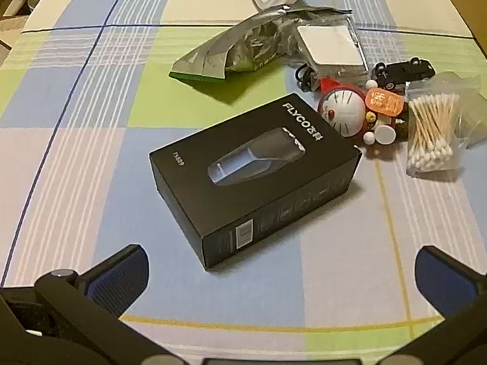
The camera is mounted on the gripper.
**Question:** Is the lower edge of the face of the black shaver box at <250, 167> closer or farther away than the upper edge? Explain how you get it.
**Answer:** Normal (right, down, forward): x=-0.01, y=-0.58, z=-0.81
Result: closer

